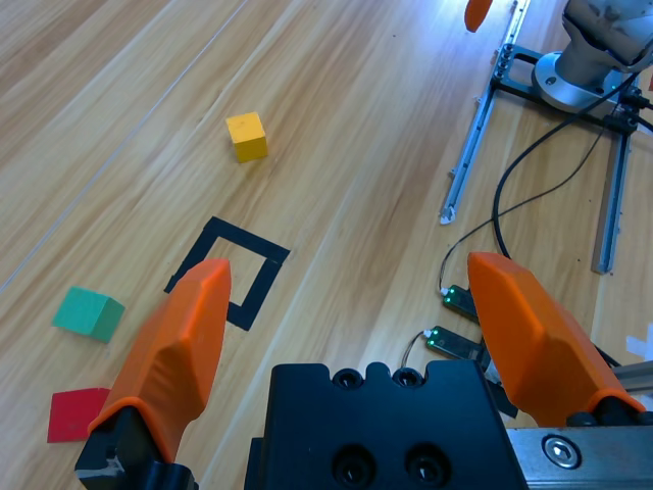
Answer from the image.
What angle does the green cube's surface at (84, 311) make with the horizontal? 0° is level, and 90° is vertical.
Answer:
1 degree.
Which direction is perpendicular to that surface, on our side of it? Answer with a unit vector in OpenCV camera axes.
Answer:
(0.05, -0.40, -0.91)
